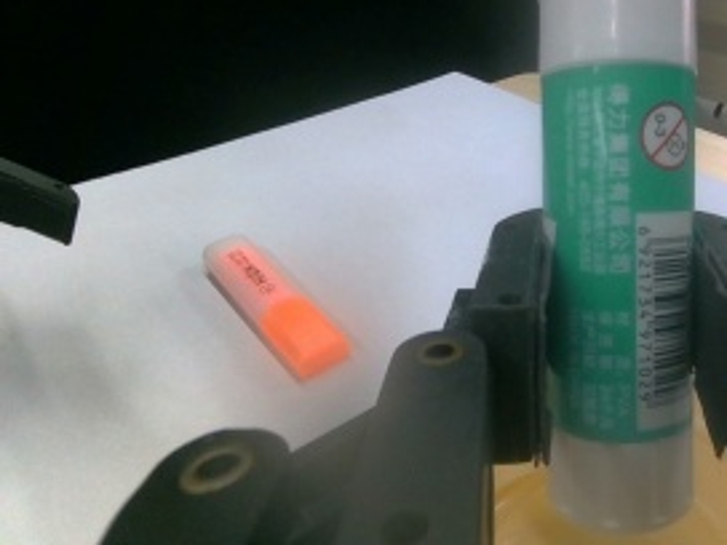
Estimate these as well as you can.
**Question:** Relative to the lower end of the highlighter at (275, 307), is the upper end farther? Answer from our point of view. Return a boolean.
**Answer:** True

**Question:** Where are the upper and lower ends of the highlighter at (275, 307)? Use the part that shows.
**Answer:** (217, 240) and (330, 371)

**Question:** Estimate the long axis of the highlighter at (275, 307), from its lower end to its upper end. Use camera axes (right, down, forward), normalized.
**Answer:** [-0.49, -0.46, 0.74]

